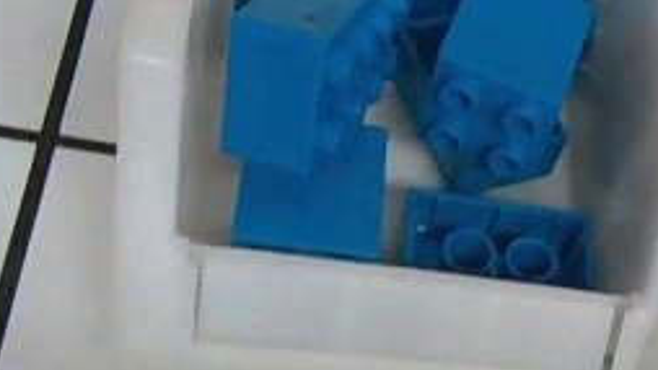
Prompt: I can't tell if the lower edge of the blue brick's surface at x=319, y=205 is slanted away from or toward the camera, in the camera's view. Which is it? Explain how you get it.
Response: Normal (right, down, forward): x=0.12, y=-0.58, z=-0.81
Result: toward

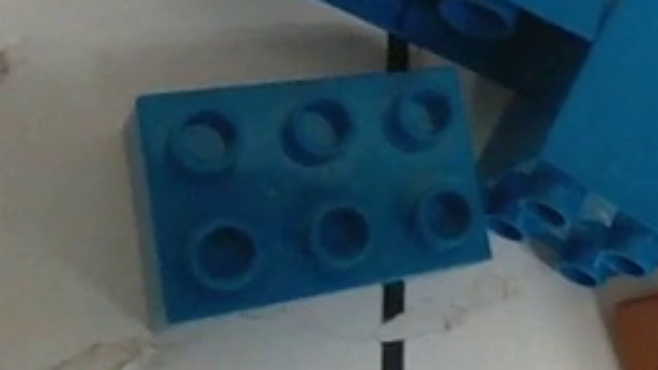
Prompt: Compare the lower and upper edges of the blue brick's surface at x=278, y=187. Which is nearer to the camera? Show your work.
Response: Normal (right, down, forward): x=0.24, y=-0.20, z=-0.95
Result: lower

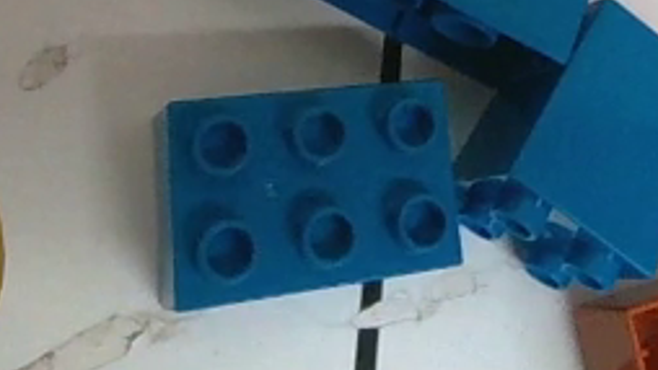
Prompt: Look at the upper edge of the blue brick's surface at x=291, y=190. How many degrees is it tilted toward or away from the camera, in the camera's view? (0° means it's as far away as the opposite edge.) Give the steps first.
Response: Normal (right, down, forward): x=0.25, y=-0.06, z=-0.97
Result: 3 deg away

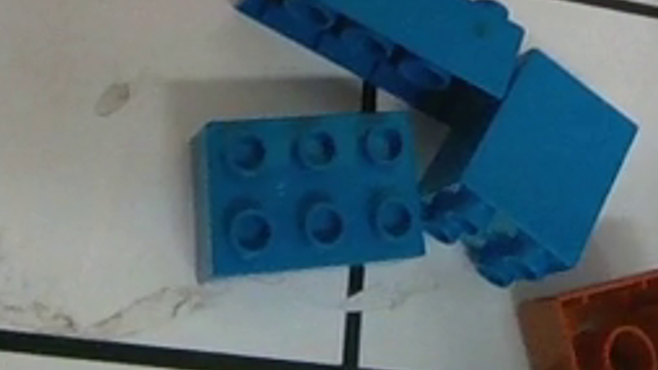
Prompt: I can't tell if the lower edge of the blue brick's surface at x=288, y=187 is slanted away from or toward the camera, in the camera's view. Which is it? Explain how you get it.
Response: Normal (right, down, forward): x=0.27, y=-0.15, z=-0.95
Result: toward

